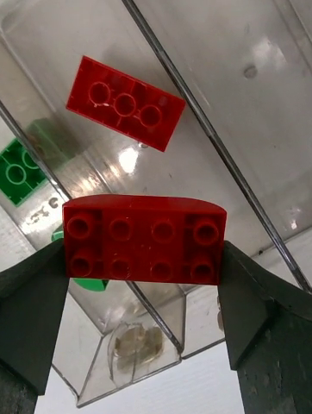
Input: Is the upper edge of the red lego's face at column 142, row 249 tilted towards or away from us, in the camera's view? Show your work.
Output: Normal (right, down, forward): (-0.09, 0.26, -0.96)
Result: towards us
